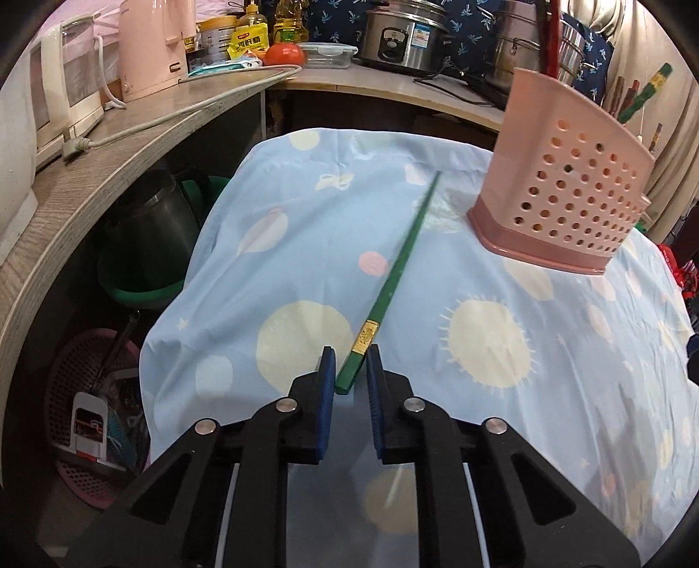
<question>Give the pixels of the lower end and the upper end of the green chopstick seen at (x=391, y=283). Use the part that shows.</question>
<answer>(x=337, y=393) and (x=439, y=171)</answer>
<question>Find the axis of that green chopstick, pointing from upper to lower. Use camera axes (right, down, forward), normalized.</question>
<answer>(-0.41, 0.69, -0.59)</answer>
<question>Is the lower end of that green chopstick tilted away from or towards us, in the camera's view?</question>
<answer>Towards</answer>
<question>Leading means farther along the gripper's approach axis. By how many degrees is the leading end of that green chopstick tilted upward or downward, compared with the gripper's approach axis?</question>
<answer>Up by 34°</answer>
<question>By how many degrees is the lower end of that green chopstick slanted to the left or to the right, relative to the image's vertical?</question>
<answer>Left by 24°</answer>
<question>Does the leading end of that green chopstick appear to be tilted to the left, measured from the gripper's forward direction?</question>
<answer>No</answer>
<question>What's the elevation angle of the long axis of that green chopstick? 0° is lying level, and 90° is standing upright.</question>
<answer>1°</answer>
